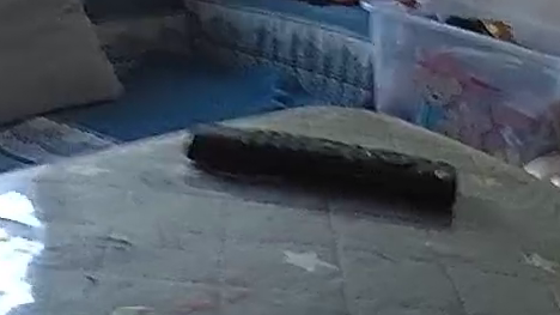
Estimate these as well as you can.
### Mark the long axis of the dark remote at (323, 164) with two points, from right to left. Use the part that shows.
(456, 190) and (187, 145)

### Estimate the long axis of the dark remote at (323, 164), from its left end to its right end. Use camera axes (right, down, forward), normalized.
(0.98, 0.13, -0.13)

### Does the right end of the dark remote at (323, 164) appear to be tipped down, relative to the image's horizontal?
yes

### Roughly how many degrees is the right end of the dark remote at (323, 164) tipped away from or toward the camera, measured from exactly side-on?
toward by 5°

